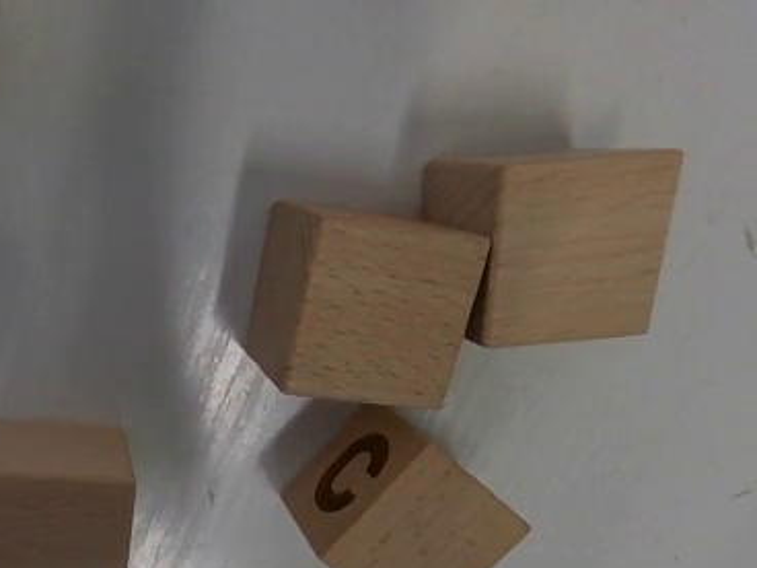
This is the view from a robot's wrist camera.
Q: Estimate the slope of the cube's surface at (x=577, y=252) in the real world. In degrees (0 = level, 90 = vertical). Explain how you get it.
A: Normal (right, down, forward): x=0.35, y=0.17, z=-0.92
Up: x=0.36, y=0.17, z=-0.92
Result: 1 degree
